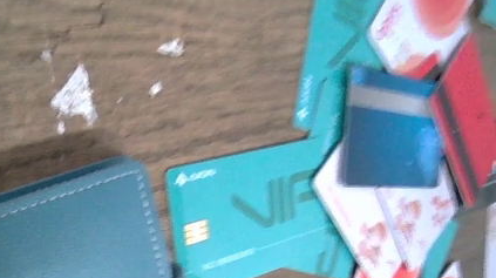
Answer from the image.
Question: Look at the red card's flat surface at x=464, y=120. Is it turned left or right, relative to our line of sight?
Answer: right

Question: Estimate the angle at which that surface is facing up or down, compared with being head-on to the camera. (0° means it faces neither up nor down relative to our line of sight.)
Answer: 3° up

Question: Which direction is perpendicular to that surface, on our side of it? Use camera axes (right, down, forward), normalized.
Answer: x=0.71, y=-0.05, z=-0.70

